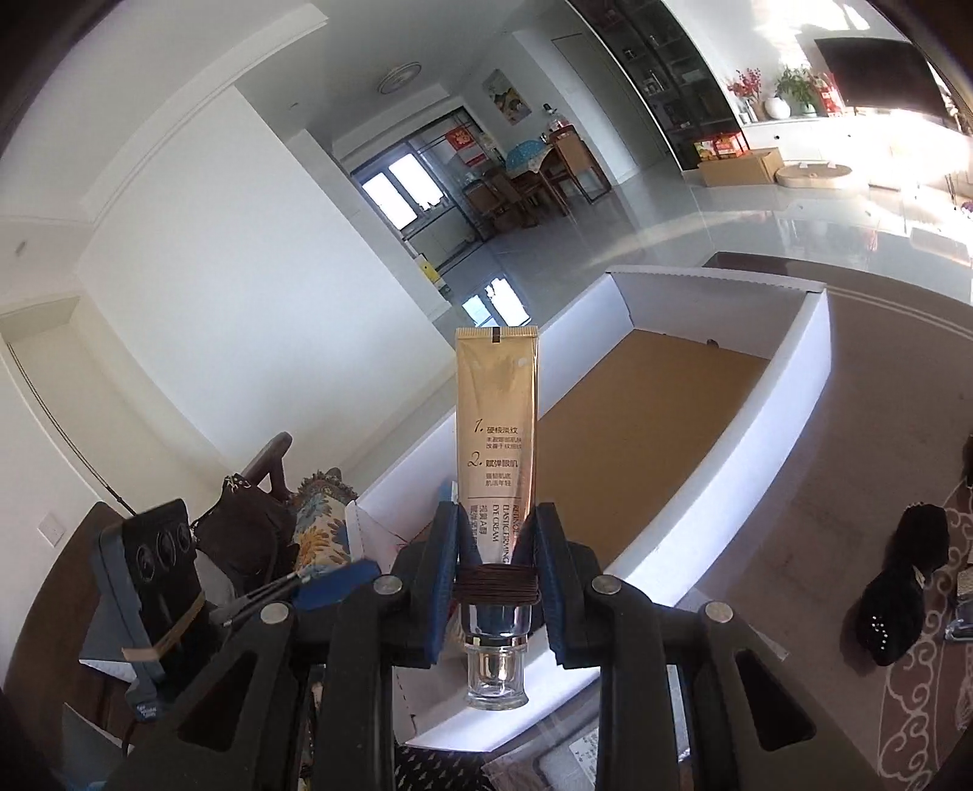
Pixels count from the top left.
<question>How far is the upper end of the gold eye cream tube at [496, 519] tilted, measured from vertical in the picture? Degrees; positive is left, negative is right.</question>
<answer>-1</answer>
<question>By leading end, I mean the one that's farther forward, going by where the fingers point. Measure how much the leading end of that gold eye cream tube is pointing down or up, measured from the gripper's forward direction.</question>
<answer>Up by 62 degrees</answer>
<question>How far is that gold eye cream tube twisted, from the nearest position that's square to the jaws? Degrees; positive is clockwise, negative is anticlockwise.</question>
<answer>1</answer>
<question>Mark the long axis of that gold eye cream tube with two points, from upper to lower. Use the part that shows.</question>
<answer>[498, 326] and [493, 709]</answer>
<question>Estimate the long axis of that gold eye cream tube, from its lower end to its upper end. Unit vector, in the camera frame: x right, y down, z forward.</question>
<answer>x=0.02, y=-0.96, z=0.28</answer>
